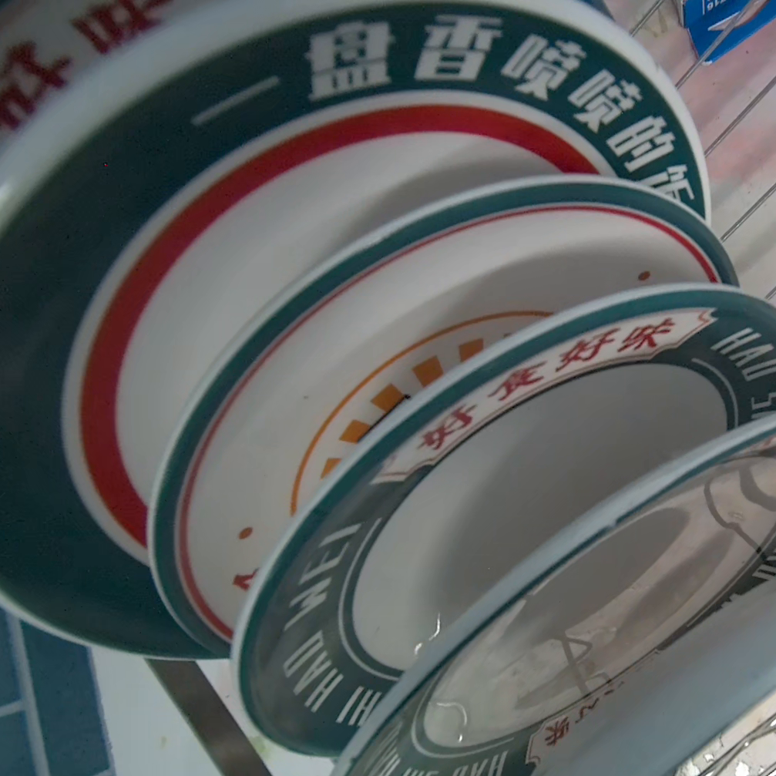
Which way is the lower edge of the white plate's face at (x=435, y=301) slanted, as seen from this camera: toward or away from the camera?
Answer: Away.
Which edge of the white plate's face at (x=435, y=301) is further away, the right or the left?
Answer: Right.
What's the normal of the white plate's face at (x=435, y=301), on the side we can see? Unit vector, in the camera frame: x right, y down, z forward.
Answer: x=0.19, y=0.63, z=-0.75
